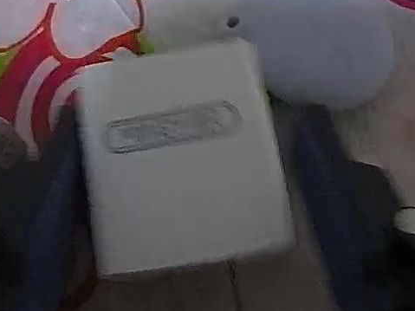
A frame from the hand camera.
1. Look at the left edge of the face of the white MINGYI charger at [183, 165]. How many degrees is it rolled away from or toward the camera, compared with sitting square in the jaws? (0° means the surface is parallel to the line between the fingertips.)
3° away
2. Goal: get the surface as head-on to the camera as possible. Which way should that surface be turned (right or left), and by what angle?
turn it 3° right
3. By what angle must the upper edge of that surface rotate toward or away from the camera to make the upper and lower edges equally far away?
turn it 15° toward the camera
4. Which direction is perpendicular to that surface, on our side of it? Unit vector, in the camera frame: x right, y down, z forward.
x=-0.02, y=-0.28, z=-0.96
